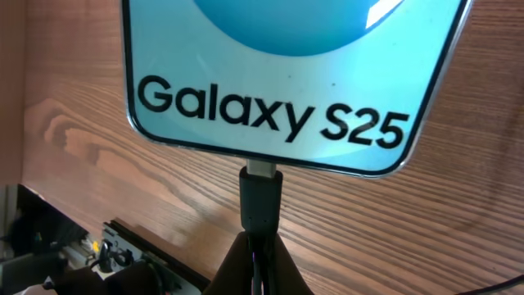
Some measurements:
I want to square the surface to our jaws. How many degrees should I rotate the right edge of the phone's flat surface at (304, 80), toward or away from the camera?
Turn it 6° away from the camera
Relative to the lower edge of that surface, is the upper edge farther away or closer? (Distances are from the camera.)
Closer
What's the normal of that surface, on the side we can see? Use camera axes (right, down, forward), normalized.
[-0.11, 0.38, -0.92]
